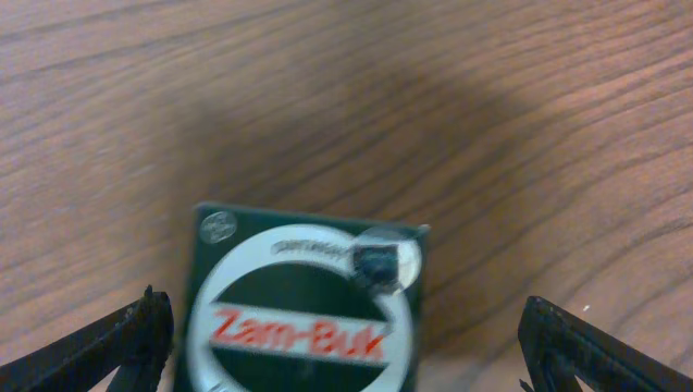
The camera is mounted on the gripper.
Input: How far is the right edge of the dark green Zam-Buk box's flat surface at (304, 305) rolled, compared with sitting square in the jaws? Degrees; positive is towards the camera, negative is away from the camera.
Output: 1
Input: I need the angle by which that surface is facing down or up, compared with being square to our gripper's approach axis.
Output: 35 deg up
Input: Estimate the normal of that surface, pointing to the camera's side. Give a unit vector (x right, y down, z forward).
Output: x=-0.02, y=-0.18, z=-0.98
